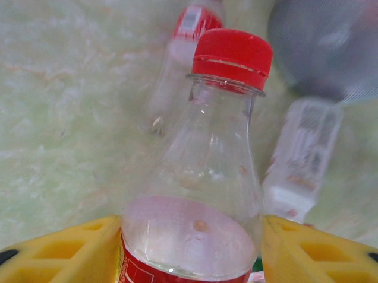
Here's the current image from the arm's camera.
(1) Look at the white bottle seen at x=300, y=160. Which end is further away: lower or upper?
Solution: The upper end
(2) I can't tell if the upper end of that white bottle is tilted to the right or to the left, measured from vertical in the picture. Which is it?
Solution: To the right
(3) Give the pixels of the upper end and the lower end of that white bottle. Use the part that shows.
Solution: x=318, y=98 and x=281, y=220
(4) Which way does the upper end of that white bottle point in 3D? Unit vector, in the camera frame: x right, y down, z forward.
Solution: x=0.39, y=-0.90, z=0.22
